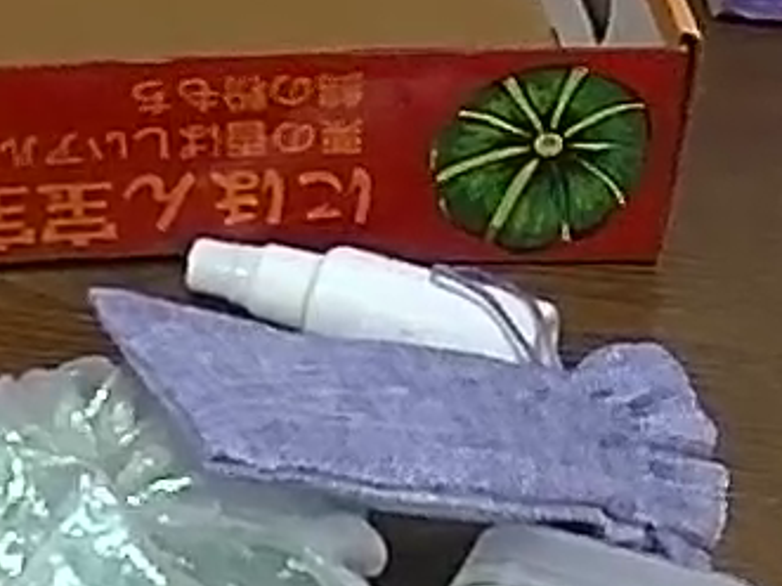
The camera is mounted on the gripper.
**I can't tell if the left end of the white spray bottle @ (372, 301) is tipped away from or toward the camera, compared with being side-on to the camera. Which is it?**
Away.

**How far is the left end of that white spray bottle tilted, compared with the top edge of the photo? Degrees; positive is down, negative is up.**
-11

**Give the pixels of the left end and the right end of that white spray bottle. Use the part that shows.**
(183, 267) and (561, 338)

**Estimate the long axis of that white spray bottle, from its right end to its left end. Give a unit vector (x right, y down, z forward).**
x=-0.89, y=-0.17, z=0.41

